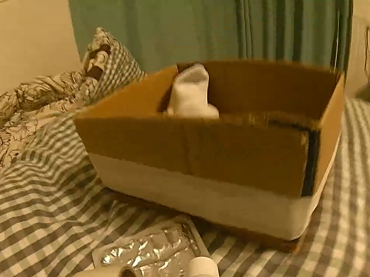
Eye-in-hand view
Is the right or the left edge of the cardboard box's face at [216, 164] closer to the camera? Right
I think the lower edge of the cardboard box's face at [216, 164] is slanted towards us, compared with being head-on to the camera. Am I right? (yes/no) No
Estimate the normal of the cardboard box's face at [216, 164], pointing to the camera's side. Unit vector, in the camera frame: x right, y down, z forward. x=-0.51, y=0.47, z=-0.72
